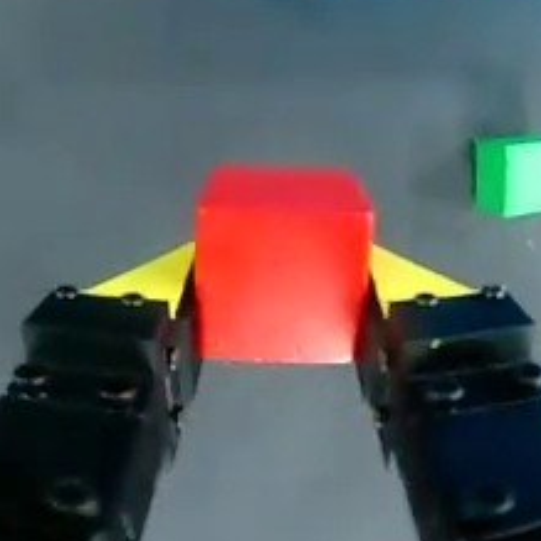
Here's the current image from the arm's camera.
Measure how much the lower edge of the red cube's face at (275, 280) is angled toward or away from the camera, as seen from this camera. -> away by 25 deg
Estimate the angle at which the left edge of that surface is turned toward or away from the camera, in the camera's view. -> away by 3 deg
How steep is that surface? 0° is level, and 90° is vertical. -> 9 deg
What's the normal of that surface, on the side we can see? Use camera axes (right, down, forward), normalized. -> [-0.06, 0.41, -0.91]
